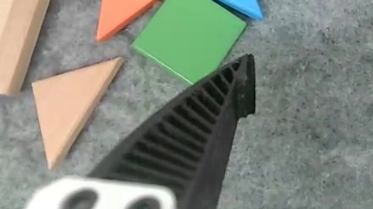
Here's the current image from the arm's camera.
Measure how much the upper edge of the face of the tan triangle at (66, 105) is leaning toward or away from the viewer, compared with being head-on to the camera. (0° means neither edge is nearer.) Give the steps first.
Normal (right, down, forward): (-0.09, 0.01, -1.00)
Result: Away by 1°
